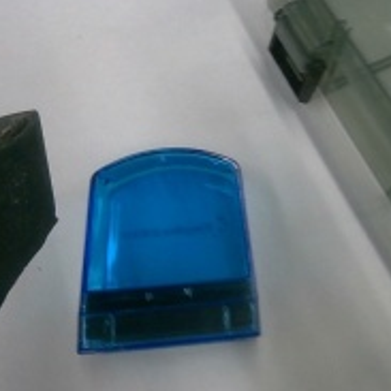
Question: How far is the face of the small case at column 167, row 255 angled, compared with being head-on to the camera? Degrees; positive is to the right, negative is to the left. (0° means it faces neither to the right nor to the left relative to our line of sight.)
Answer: -8

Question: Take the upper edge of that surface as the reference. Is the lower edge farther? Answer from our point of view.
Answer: No

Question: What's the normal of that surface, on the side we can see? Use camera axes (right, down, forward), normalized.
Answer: (-0.08, -0.31, -0.95)

